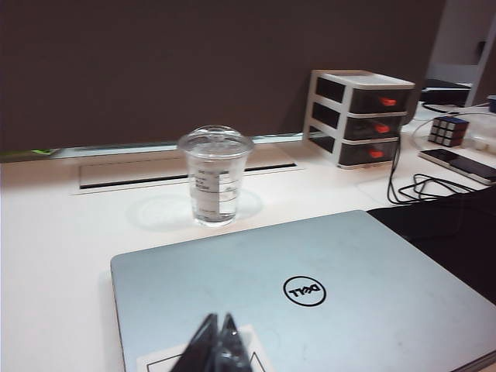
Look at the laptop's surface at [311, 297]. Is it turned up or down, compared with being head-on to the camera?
up
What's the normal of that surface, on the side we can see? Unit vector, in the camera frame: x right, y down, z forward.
x=0.07, y=-0.90, z=-0.43
